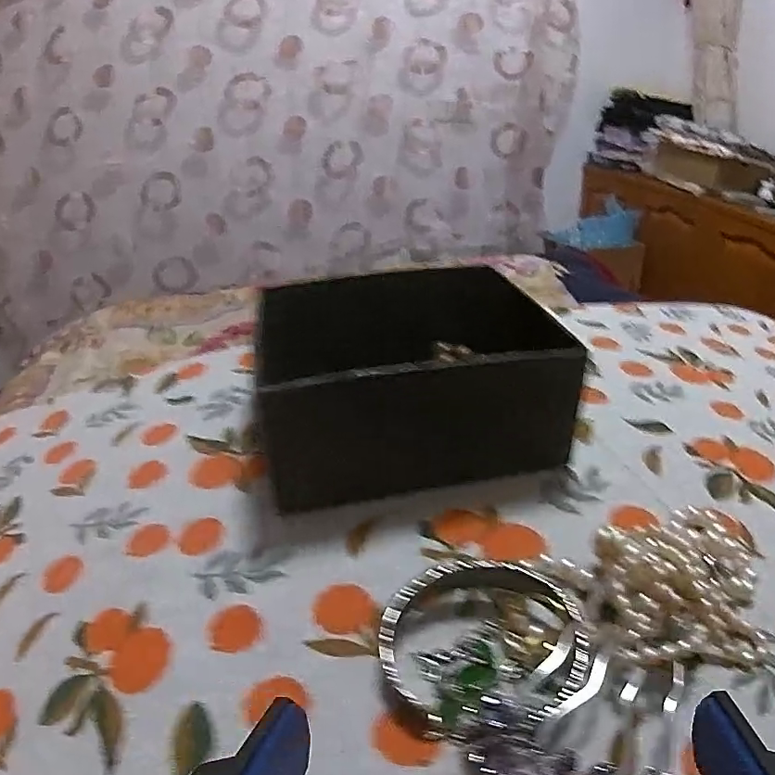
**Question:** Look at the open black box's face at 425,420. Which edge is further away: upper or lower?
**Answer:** The lower edge

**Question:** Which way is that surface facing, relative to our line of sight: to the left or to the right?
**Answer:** To the right

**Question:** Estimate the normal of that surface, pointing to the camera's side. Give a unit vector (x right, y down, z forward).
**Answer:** (0.19, 0.47, -0.86)

